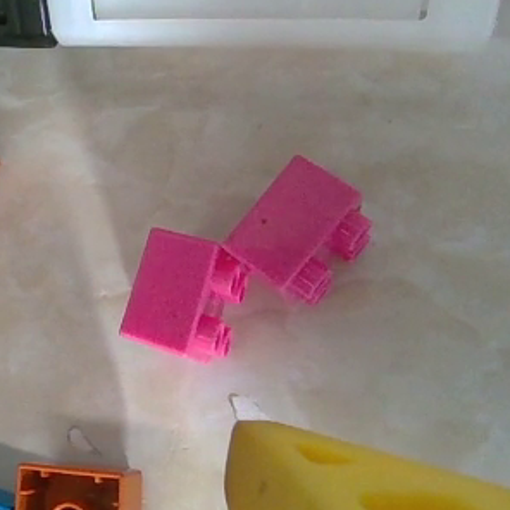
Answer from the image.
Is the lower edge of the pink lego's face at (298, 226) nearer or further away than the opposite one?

Nearer

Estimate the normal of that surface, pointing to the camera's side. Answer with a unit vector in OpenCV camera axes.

(-0.09, -0.25, -0.96)

